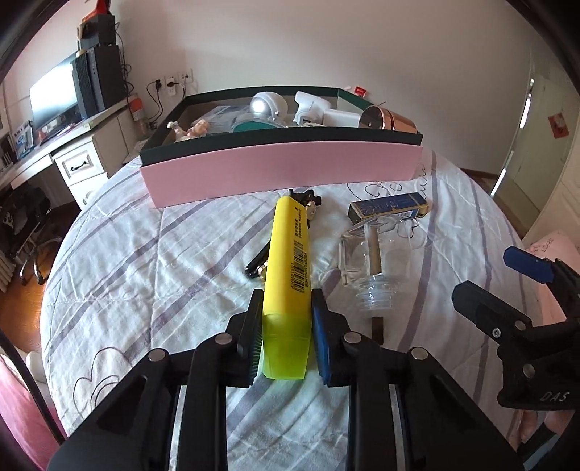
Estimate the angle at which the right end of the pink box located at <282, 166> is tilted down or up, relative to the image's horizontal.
5° up
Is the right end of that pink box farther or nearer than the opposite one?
Farther
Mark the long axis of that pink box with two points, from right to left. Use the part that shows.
<423, 163> and <143, 190>
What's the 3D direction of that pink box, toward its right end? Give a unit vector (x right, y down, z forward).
(0.97, -0.15, 0.17)
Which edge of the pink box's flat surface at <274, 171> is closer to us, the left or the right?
The left edge
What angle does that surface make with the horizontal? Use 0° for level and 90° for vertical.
89°
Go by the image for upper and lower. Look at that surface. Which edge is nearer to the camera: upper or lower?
The upper edge
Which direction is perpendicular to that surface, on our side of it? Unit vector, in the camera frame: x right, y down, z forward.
(0.22, 0.70, -0.68)
